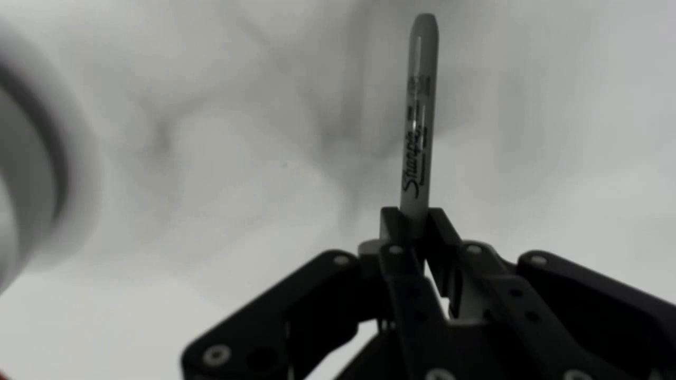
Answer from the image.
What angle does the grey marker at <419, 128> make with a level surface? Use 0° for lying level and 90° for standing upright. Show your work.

Ends: upper <427, 13>; lower <412, 233>
Axis, lower to upper (right, down, forward): x=0.04, y=-0.99, z=-0.14
Up: x=-0.04, y=0.40, z=-0.91
Result: 16 degrees

